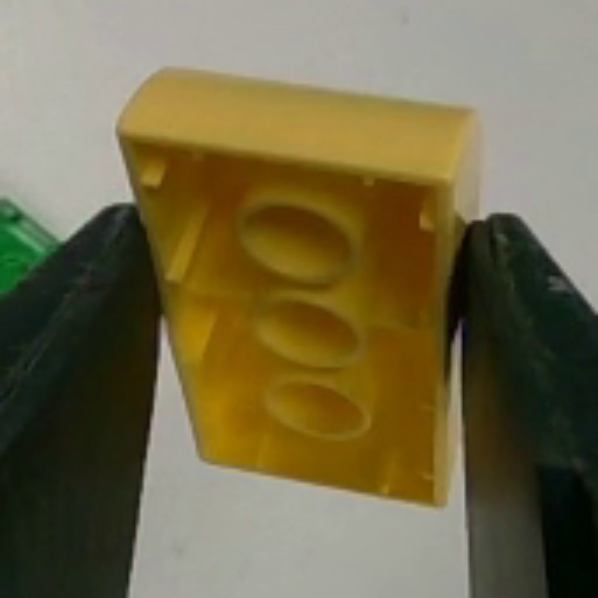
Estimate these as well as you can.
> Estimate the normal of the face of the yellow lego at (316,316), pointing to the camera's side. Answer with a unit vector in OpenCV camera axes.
(-0.22, 0.79, -0.58)
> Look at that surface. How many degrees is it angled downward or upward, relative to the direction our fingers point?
6° up
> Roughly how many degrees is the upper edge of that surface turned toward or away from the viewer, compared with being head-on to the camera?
54° toward
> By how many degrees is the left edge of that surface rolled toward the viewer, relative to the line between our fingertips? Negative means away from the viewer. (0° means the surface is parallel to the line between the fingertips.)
-11
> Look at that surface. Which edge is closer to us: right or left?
right
